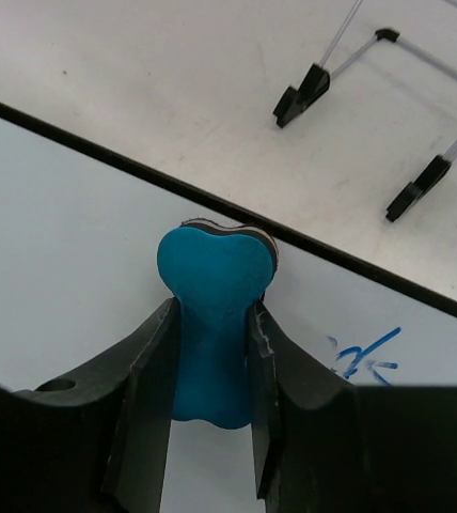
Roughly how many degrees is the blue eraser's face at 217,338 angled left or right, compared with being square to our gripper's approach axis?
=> 0°
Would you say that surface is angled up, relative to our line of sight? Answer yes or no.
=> no
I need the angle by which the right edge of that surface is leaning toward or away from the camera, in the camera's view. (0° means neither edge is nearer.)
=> toward the camera by 2°
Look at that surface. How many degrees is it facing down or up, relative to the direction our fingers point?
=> up by 38°
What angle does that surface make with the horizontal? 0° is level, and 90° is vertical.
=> 34°
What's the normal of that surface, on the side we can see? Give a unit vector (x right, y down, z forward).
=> x=0.00, y=0.21, z=-0.98
